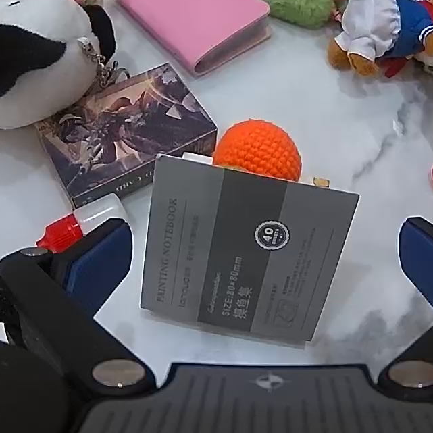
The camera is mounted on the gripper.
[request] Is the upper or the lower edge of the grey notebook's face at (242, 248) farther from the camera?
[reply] lower
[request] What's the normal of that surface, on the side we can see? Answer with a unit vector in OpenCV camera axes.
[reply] [-0.13, 0.47, -0.87]
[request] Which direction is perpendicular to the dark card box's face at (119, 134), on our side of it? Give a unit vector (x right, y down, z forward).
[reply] [0.07, -0.44, -0.90]
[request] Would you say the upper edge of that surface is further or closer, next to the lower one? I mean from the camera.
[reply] further
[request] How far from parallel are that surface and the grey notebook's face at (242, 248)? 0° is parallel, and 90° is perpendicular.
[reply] 55°
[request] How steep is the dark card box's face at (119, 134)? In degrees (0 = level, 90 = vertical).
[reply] 1°
